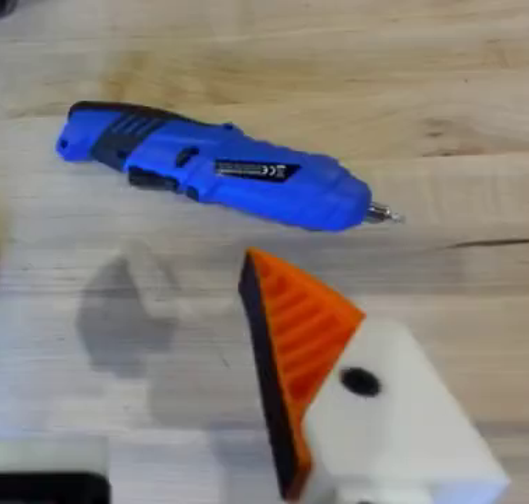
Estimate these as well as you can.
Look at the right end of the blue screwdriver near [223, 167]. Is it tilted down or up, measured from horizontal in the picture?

Down

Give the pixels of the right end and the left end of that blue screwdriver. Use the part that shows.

[403, 220] and [63, 120]

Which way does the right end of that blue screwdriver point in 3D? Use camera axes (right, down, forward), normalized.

(0.94, 0.33, 0.04)

